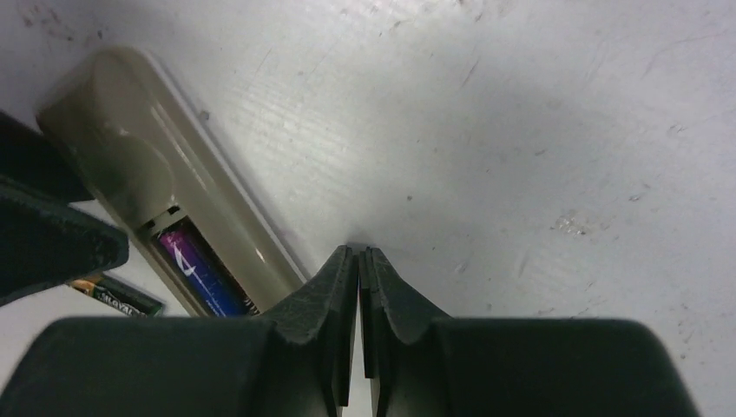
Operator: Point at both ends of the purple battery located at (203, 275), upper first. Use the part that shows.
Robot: (169, 227) and (236, 322)
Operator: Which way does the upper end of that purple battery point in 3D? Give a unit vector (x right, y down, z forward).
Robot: [-0.50, -0.85, -0.19]
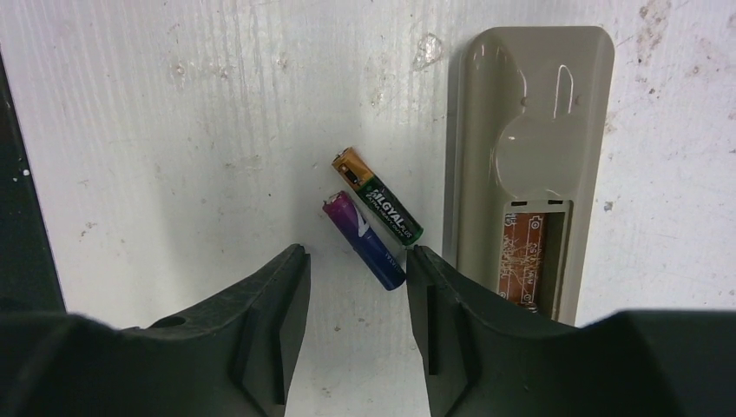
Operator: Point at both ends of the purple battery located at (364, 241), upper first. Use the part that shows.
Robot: (330, 196) and (399, 286)
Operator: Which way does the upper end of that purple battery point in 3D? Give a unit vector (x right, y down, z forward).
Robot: [-0.57, -0.77, -0.28]
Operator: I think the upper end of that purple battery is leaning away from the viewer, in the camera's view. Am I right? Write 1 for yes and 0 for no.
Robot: 0
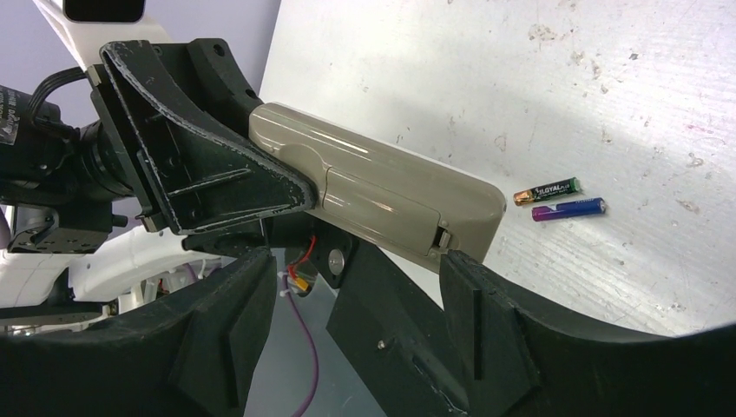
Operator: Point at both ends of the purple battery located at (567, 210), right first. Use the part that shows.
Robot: (606, 204) and (532, 215)
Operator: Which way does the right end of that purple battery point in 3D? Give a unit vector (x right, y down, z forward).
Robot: [0.65, -0.15, -0.75]
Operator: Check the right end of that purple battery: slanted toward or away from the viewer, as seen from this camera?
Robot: Toward.
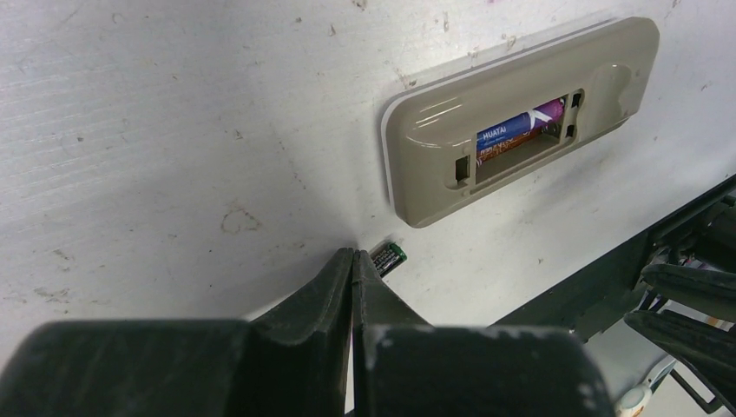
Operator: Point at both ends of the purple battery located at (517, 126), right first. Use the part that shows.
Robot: (565, 106) and (474, 144)
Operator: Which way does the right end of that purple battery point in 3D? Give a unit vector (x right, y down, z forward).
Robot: [0.87, -0.38, 0.33]
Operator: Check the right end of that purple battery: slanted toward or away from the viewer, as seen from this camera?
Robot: Away.
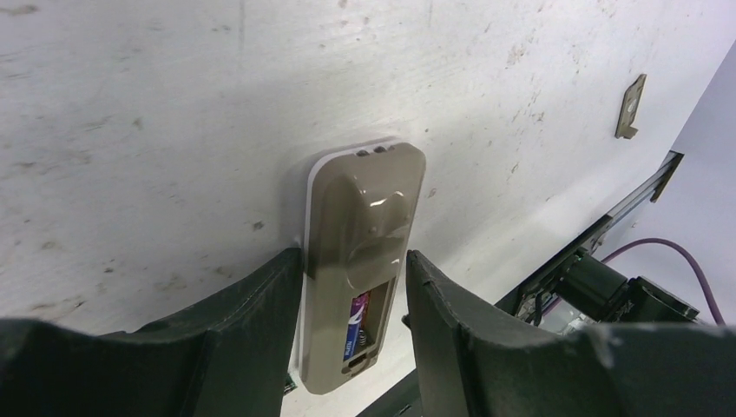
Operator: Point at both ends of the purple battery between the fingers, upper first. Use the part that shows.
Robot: (361, 291) and (347, 359)
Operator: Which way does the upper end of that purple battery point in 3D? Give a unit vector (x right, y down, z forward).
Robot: [0.16, -0.86, -0.48]
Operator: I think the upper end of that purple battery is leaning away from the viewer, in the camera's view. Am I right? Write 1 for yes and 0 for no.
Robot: 0
